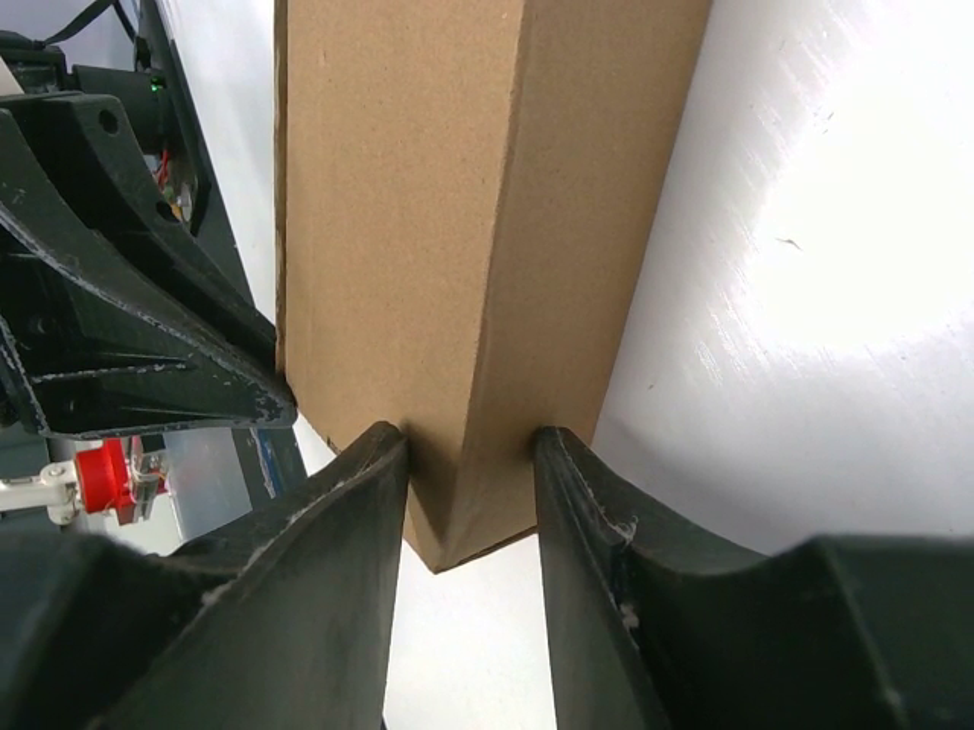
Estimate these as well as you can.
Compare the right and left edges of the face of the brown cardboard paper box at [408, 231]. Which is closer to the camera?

Right

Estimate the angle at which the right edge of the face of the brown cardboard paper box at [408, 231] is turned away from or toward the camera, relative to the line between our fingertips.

Toward by 51 deg

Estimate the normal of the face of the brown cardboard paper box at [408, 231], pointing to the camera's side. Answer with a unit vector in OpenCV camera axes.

x=-0.77, y=0.19, z=-0.61

